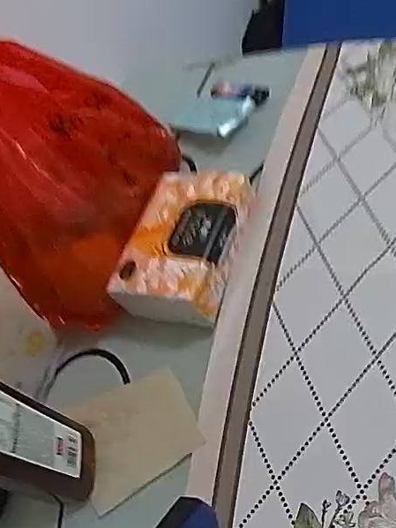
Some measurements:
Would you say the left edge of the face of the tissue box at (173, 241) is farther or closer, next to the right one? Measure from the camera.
farther
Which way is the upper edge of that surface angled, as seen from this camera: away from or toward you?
away
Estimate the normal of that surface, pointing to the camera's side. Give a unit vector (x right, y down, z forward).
x=-0.41, y=-0.52, z=-0.75
